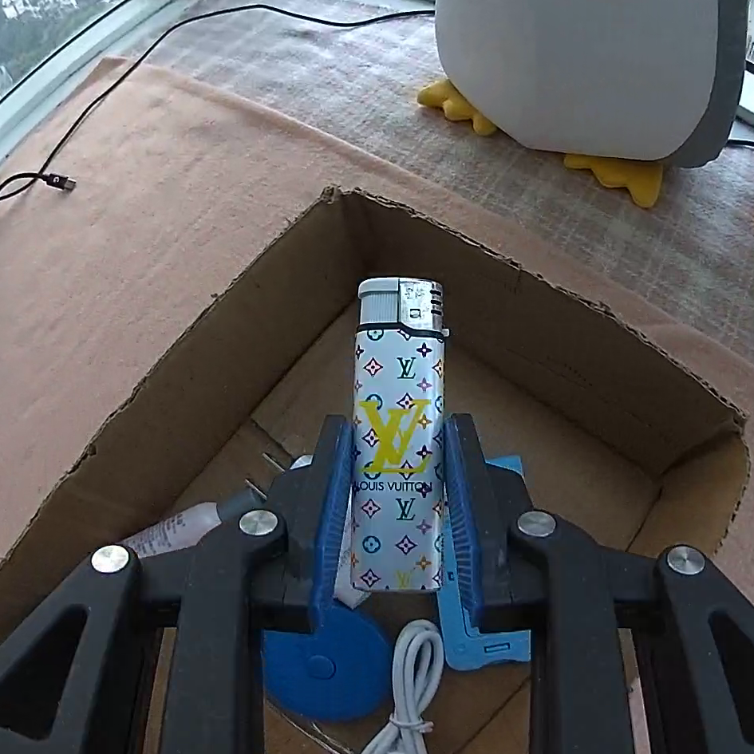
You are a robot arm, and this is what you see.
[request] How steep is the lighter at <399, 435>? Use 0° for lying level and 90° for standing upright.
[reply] 11 degrees
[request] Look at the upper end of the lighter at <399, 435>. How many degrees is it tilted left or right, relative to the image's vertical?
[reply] Right by 1 degree
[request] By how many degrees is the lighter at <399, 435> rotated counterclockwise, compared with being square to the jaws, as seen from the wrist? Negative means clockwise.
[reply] -1
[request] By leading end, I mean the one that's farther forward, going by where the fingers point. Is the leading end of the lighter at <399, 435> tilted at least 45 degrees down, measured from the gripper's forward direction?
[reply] No
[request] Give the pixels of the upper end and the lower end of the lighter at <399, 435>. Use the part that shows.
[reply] <402, 278> and <396, 591>
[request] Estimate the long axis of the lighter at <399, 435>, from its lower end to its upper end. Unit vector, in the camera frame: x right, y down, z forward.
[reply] [0.03, -0.99, 0.15]
